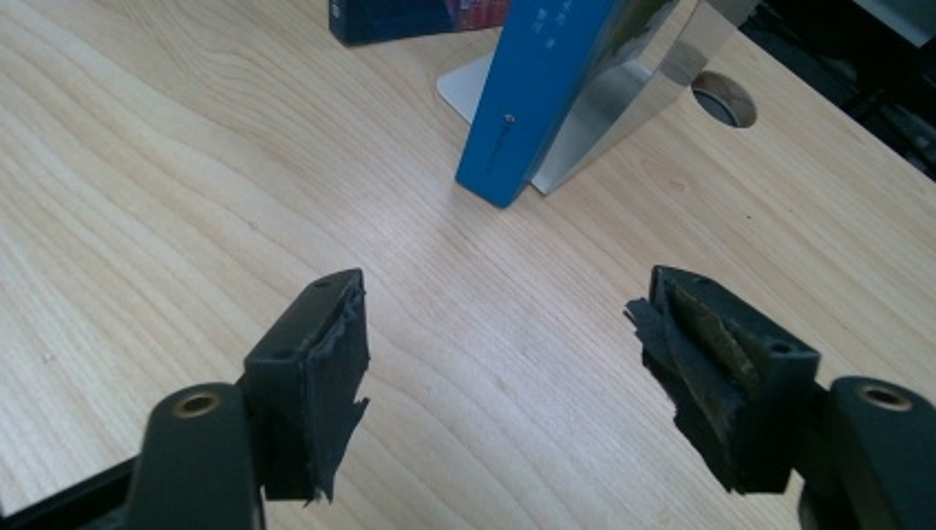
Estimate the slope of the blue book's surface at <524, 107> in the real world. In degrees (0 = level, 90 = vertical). 89 deg
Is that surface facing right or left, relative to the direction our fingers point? left
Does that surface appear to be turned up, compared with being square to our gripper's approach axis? no
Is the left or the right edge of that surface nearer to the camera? right
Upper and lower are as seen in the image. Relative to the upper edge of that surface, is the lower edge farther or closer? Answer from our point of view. farther
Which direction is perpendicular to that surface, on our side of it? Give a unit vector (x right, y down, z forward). (-0.41, 0.74, -0.52)
